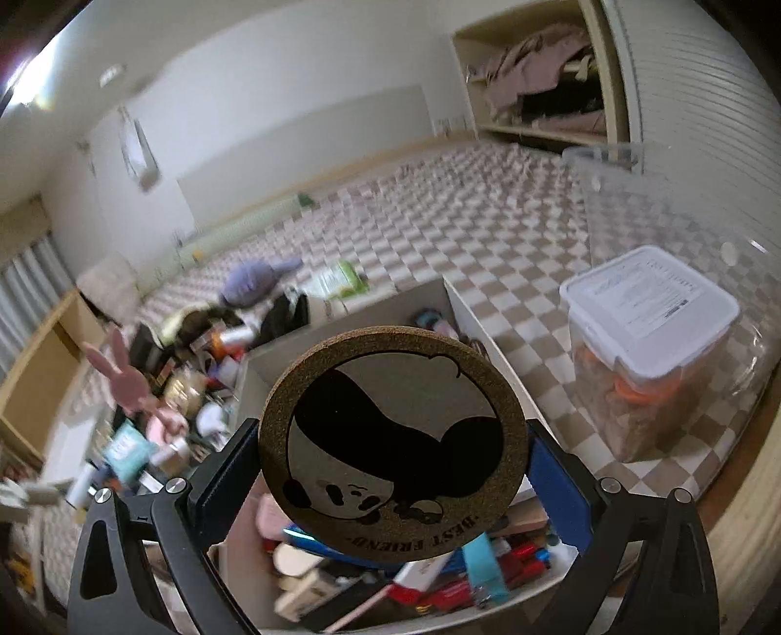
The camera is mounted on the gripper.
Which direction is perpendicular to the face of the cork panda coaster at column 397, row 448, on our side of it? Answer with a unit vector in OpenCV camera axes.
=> [-0.01, -0.01, -1.00]
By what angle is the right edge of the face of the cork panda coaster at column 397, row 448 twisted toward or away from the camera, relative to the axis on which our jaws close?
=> 0°
